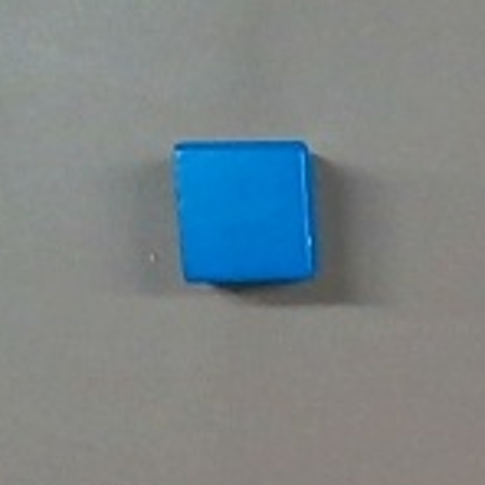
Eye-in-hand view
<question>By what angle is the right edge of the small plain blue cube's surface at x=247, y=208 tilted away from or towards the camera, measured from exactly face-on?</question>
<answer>8 degrees towards the camera</answer>
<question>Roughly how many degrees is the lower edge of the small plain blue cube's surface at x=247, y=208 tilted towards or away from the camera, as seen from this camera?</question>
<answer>2 degrees away from the camera</answer>
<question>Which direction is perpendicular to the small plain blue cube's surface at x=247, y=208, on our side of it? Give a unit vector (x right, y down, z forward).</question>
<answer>(-0.14, 0.07, -0.99)</answer>
